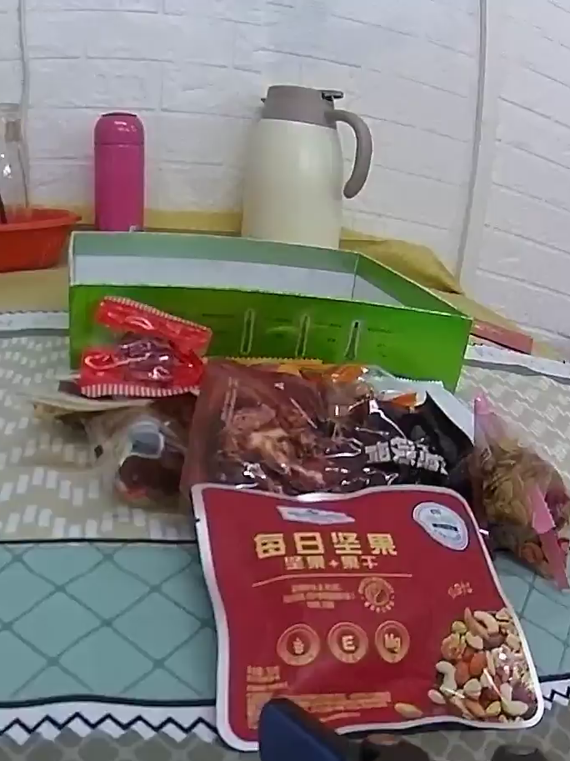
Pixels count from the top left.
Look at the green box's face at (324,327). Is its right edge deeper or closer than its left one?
Deeper.

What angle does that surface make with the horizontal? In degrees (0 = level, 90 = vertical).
90°.

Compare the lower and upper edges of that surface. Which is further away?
Lower.

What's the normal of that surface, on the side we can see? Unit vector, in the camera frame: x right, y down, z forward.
[0.28, 0.39, -0.88]

